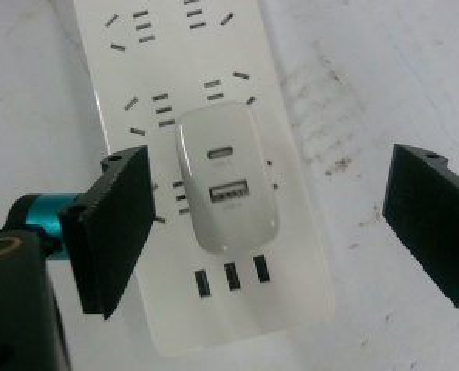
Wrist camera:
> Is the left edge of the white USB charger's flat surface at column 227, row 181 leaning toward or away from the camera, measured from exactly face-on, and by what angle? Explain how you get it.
Normal (right, down, forward): (-0.06, -0.06, -1.00)
Result: Away from the camera by 4°.
